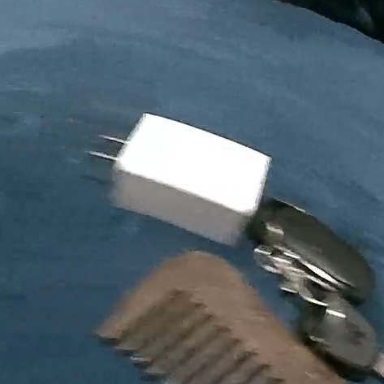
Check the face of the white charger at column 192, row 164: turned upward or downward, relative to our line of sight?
up
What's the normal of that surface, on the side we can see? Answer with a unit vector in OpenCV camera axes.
(0.22, -0.68, -0.69)
